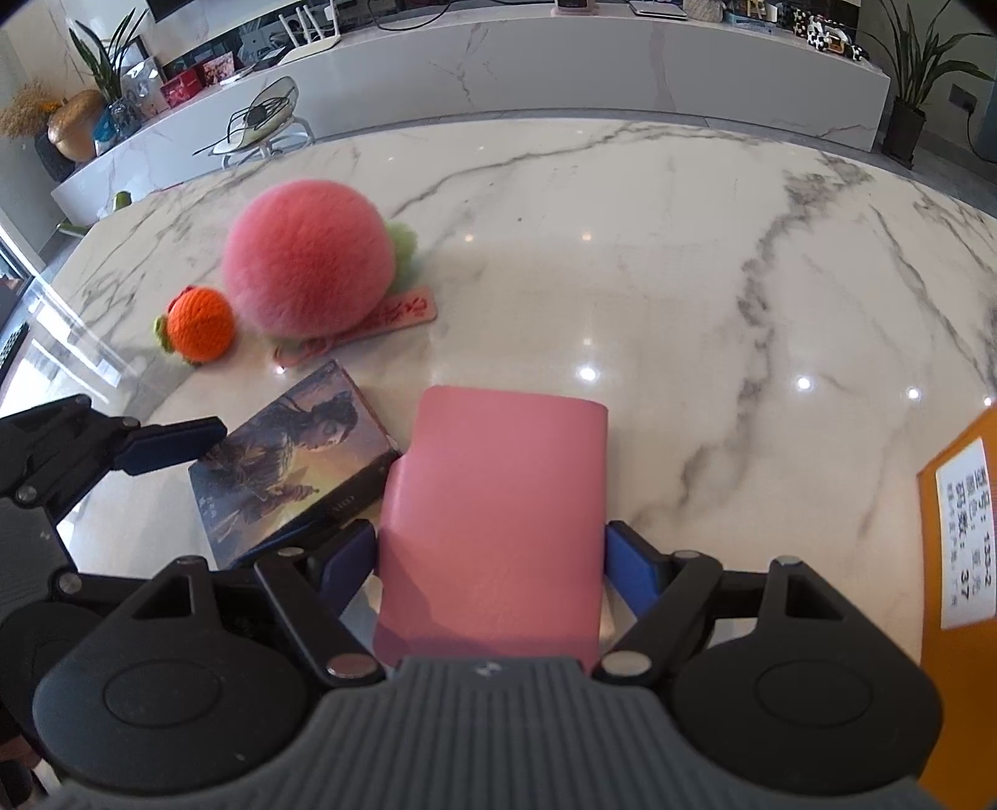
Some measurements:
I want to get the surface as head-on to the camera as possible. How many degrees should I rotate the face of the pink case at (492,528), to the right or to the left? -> Turn it 1 degree right.
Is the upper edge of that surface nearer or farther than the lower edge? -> Farther.
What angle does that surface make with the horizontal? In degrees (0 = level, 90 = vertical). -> 8 degrees.
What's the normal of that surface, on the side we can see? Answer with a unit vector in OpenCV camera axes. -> (0.00, -0.47, -0.88)
